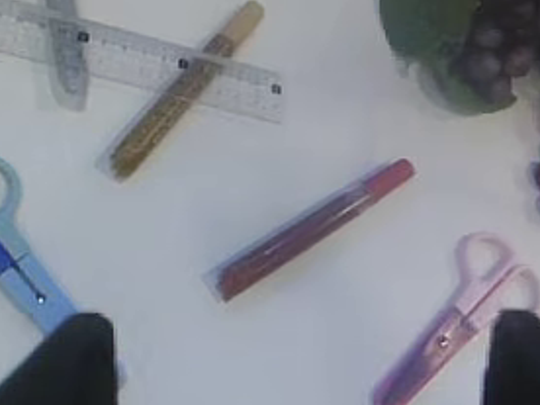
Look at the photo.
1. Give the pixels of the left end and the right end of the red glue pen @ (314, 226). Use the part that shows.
(216, 289) and (411, 164)
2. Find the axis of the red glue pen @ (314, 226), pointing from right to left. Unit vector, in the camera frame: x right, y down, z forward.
[-0.75, 0.45, -0.49]
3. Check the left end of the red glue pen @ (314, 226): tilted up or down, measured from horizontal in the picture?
down
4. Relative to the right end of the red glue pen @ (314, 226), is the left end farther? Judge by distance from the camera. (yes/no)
no
